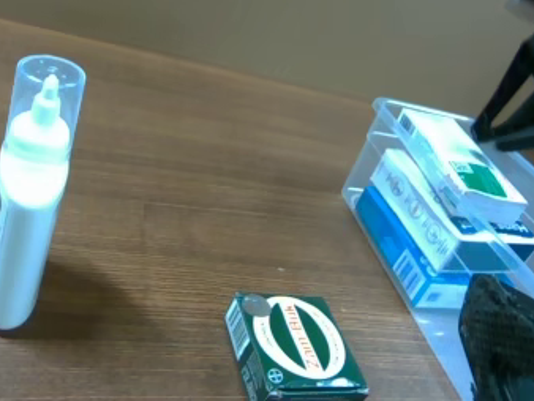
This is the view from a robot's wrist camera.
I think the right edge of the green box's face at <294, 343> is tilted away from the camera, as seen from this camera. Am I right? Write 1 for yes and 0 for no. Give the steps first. Normal (right, down, forward): x=0.35, y=-0.77, z=-0.53
Result: 1
